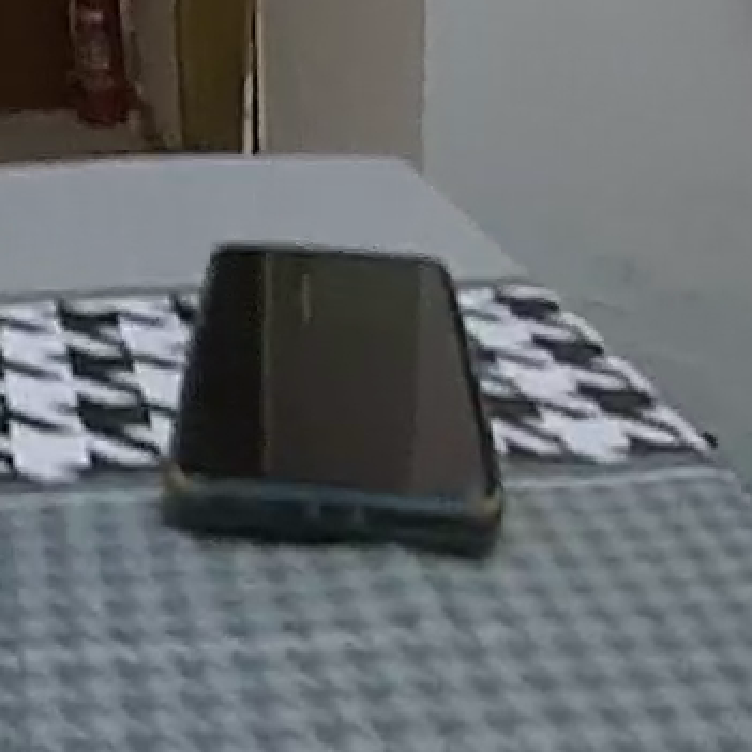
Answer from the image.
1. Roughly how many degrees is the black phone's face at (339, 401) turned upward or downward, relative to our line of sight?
64° upward.
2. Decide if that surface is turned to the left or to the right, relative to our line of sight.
To the right.
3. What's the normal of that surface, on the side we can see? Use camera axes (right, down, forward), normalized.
x=0.09, y=-0.91, z=-0.41
